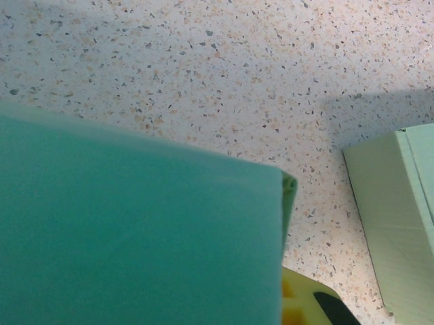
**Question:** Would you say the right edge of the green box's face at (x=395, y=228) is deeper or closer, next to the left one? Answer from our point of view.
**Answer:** Closer.

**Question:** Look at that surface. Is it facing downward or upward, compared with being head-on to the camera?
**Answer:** Downward.

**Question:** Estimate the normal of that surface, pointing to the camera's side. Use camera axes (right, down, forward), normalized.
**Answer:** x=-0.96, y=0.17, z=-0.22

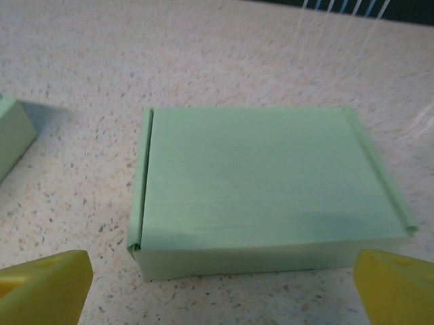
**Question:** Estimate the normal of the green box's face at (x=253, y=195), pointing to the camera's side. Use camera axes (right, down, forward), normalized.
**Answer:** x=0.06, y=-0.60, z=-0.80

